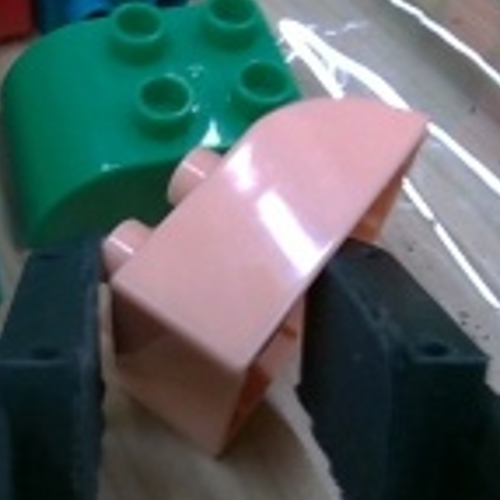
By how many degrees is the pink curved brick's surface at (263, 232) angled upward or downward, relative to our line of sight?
31° up

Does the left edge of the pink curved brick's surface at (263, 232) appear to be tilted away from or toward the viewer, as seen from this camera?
toward

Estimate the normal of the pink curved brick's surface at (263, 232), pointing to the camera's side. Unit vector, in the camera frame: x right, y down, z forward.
[0.13, -0.49, -0.86]

